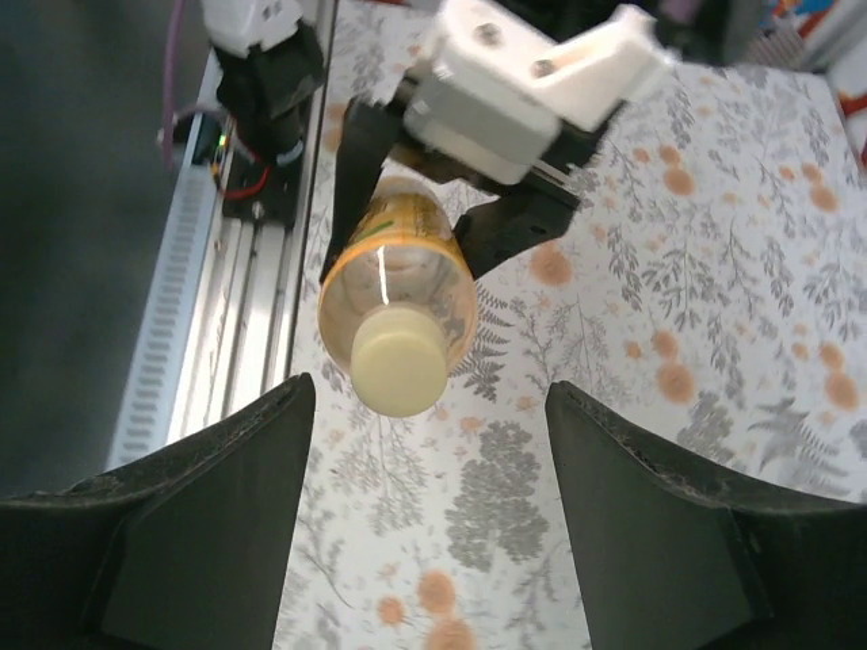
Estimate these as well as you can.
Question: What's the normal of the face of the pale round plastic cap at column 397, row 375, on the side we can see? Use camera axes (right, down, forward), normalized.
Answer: (0.07, 0.38, -0.92)

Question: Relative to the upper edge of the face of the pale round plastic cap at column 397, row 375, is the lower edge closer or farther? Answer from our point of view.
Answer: farther

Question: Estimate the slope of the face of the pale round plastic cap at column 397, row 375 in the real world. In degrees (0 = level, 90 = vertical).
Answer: 45°

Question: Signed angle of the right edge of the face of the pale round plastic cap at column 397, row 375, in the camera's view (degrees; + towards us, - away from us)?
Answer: -1

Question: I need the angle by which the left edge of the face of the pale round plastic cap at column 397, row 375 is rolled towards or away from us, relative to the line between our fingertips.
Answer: 5° towards

